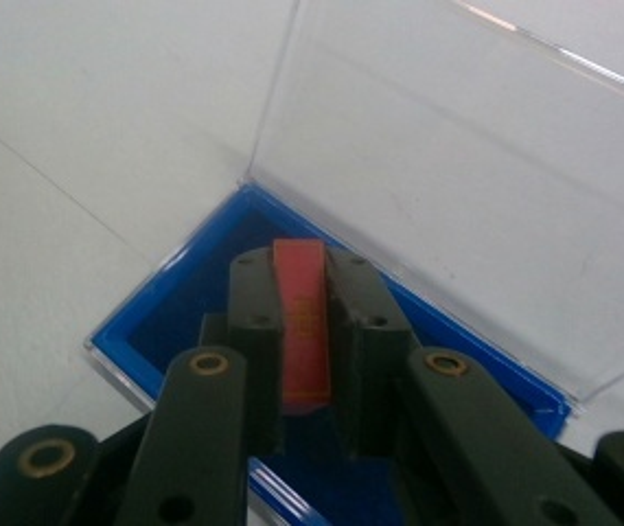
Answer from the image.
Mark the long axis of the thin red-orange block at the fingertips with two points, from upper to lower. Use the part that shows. (x=299, y=238) and (x=312, y=412)
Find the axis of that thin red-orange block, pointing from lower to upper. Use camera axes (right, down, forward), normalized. (-0.08, -0.88, 0.47)
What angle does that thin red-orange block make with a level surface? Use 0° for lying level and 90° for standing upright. 3°.
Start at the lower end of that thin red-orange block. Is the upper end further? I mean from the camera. Yes.
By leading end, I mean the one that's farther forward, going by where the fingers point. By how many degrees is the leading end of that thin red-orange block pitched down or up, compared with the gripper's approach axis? Up by 44°.
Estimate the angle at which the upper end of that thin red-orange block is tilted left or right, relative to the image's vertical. Left by 4°.
